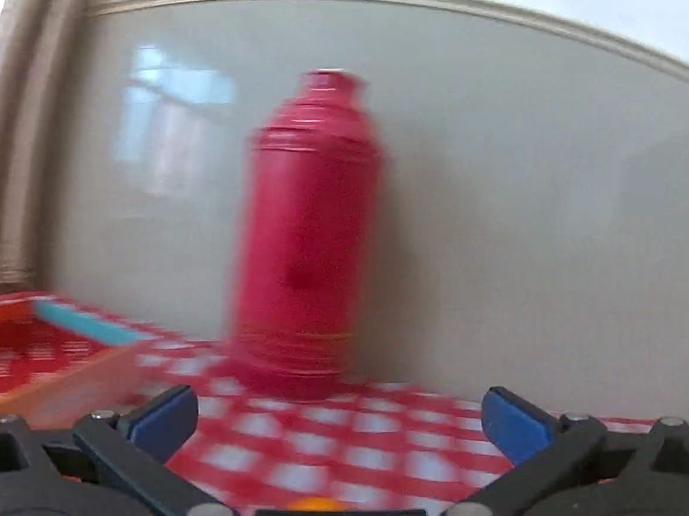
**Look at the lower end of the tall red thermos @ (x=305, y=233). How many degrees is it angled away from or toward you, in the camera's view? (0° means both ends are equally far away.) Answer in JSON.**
{"direction": "away", "degrees": 1}

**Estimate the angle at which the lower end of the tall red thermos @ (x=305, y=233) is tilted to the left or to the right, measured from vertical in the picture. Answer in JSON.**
{"direction": "left", "degrees": 8}

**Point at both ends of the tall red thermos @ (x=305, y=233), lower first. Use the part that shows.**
(x=284, y=399) and (x=329, y=68)

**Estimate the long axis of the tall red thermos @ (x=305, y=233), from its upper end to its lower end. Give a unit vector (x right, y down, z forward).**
[-0.14, 0.99, 0.06]

